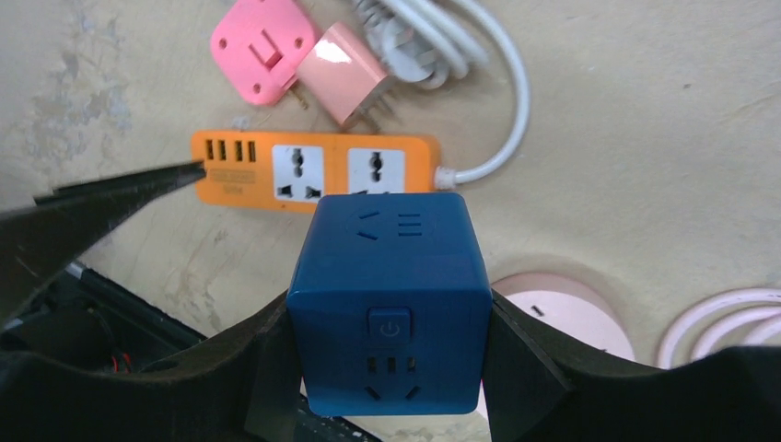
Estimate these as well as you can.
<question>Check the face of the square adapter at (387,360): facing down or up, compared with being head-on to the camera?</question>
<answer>down</answer>
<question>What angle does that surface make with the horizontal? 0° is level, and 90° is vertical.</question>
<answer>19°</answer>
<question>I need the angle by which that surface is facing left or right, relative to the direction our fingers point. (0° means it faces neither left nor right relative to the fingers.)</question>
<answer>left by 1°</answer>
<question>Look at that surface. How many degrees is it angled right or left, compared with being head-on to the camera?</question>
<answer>left by 2°</answer>
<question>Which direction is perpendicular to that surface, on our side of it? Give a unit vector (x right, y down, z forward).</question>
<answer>x=-0.03, y=0.42, z=-0.91</answer>
